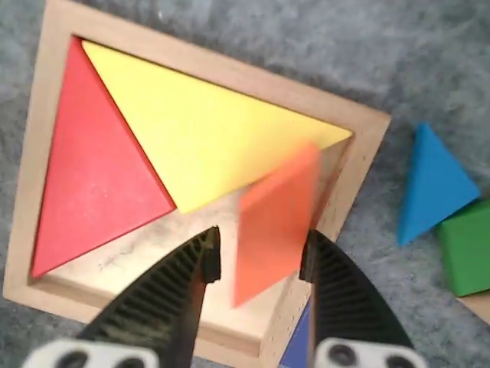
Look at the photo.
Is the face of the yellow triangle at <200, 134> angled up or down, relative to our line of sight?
Down
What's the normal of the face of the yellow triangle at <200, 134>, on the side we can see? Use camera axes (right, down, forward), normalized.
x=-0.05, y=0.30, z=-0.95
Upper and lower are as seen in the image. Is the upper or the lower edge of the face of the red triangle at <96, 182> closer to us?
Upper
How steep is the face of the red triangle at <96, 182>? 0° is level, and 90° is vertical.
2°
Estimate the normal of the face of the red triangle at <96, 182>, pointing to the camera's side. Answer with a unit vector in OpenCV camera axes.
x=-0.06, y=0.29, z=-0.95
